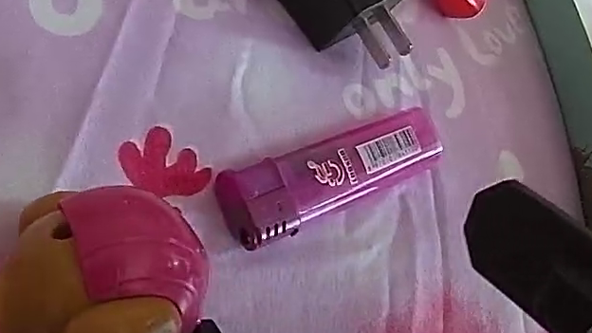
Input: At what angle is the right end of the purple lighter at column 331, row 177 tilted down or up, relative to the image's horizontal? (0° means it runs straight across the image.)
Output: 24 deg up
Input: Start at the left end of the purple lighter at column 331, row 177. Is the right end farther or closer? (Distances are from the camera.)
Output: farther
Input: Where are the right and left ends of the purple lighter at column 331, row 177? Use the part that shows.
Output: column 435, row 129 and column 224, row 222
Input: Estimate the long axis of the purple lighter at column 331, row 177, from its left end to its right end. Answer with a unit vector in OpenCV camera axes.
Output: (0.75, -0.29, 0.60)
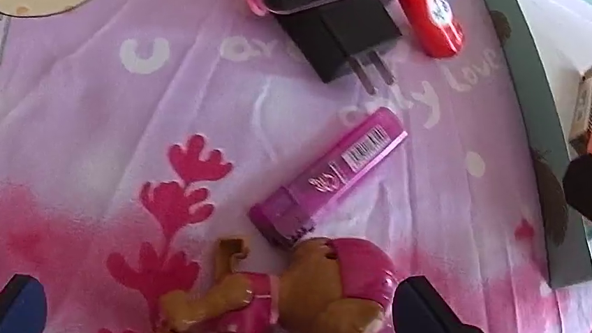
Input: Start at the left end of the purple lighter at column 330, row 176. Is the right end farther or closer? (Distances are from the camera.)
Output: farther
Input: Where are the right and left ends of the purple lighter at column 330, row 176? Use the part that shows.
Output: column 395, row 114 and column 264, row 237
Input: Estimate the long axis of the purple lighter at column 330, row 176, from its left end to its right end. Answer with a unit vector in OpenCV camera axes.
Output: (0.66, -0.56, 0.51)
